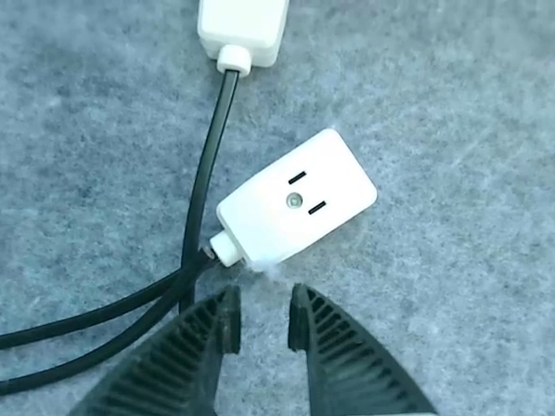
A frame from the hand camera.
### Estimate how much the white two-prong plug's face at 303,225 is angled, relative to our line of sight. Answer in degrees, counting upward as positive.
4

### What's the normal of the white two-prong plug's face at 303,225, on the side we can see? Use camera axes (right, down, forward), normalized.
[0.00, -0.12, -0.99]

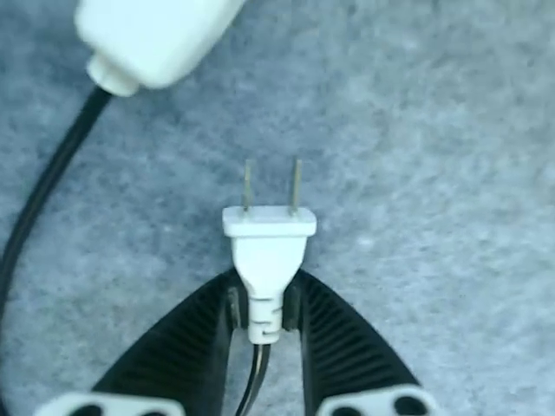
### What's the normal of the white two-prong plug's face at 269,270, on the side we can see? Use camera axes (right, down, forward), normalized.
[0.02, 0.35, -0.94]

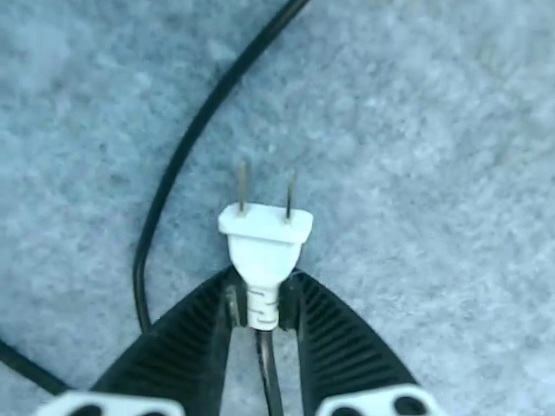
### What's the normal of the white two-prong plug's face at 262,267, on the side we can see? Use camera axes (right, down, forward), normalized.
[-0.11, 0.47, -0.88]

